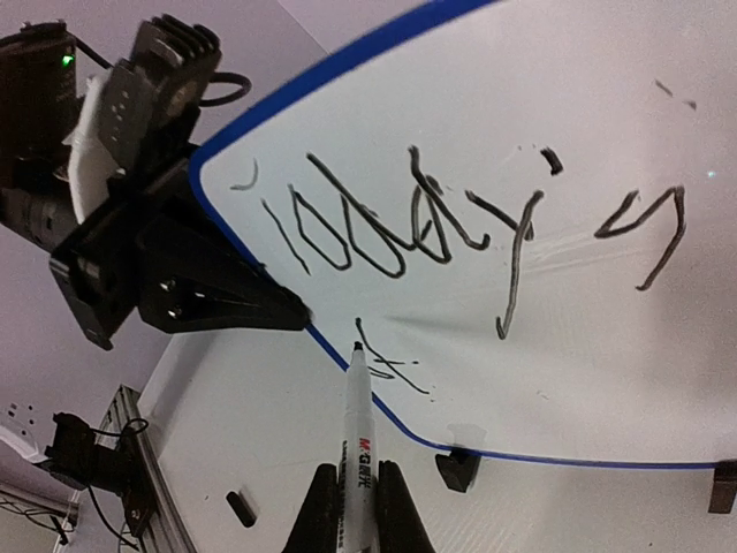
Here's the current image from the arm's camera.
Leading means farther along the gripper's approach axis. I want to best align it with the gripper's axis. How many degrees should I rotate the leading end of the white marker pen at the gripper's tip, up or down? turn it down by 2°
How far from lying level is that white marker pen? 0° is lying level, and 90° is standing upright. 18°
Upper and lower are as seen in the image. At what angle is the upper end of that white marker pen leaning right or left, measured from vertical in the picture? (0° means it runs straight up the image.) right by 1°
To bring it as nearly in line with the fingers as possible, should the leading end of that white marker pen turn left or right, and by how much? turn it left by 1°
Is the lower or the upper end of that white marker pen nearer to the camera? lower
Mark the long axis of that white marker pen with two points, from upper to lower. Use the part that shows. <360, 342> and <357, 552>
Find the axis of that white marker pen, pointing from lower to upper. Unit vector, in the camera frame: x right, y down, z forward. [-0.01, -0.48, 0.88]
